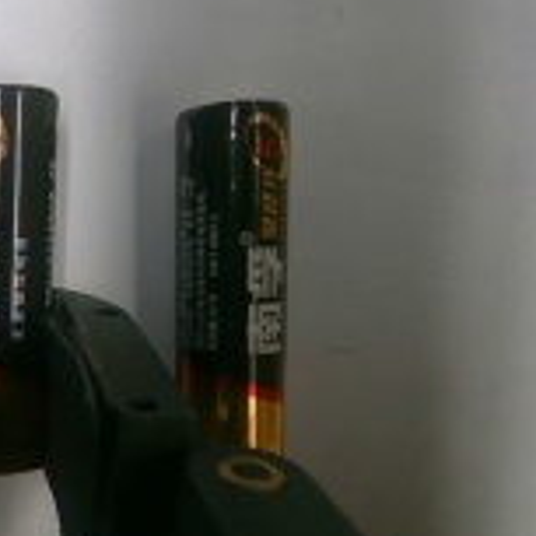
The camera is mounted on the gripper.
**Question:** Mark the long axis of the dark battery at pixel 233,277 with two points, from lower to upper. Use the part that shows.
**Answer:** 233,447 and 232,101

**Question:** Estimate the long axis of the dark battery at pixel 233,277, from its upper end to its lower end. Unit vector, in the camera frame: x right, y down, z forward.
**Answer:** (0.01, 1.00, 0.02)

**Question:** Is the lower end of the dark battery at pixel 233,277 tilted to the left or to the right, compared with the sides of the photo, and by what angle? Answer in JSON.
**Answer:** {"direction": "none", "degrees": 0}

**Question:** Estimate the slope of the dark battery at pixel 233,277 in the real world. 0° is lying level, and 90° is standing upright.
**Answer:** 2°

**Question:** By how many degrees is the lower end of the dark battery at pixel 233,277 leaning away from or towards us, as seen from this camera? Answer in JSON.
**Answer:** {"direction": "away", "degrees": 2}

